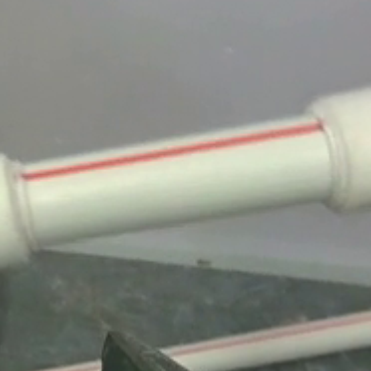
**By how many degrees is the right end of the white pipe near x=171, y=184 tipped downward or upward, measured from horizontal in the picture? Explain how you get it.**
Ends: right x=329, y=155; left x=28, y=211
Result: 11 degrees up

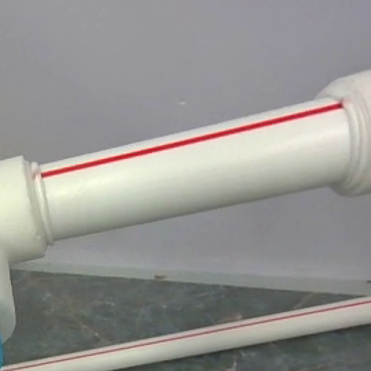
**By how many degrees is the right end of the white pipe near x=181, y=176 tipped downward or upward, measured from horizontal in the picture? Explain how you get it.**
Ends: right x=350, y=135; left x=46, y=207
Result: 13 degrees up

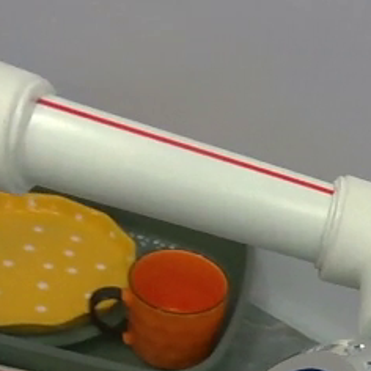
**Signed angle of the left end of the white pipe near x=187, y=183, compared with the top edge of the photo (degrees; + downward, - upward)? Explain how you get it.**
Ends: left x=24, y=132; right x=325, y=227
Result: -17

